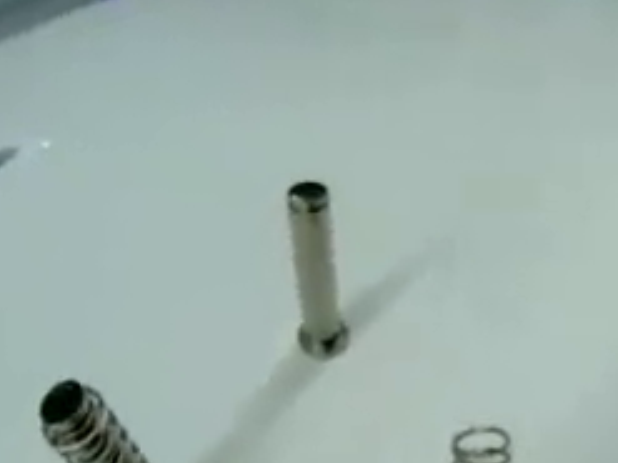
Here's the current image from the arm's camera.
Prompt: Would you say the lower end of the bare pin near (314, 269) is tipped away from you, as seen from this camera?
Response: yes

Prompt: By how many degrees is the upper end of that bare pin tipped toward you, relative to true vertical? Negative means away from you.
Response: 1

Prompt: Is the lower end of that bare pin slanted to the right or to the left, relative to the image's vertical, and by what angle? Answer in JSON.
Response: {"direction": "right", "degrees": 6}

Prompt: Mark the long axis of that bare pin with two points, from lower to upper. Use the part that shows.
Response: (325, 358) and (307, 181)

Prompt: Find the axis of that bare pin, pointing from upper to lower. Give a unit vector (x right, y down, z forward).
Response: (0.08, 0.79, 0.60)

